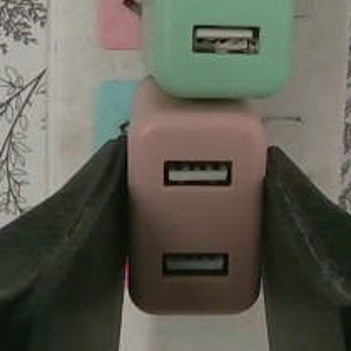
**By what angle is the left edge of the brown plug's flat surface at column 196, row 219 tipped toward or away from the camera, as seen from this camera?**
toward by 6°

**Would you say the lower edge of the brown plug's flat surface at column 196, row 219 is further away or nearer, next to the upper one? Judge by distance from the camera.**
further away

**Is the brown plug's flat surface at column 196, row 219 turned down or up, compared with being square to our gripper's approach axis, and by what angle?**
up by 40°

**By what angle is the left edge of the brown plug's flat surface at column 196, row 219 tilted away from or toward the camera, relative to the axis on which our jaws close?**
toward by 6°

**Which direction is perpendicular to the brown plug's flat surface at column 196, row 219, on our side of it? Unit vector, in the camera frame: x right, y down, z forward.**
x=0.07, y=0.31, z=-0.95

